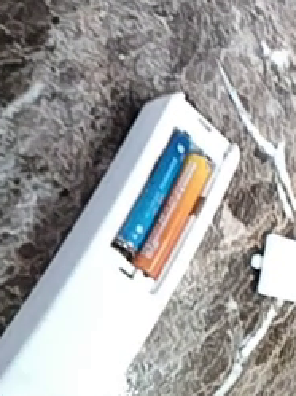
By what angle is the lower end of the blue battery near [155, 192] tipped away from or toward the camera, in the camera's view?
Toward by 21°

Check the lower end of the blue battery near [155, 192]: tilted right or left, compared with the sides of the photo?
Left

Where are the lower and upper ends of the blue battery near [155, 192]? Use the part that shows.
[124, 249] and [185, 133]

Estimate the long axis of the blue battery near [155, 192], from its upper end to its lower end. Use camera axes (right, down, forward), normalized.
(-0.45, 0.82, -0.34)

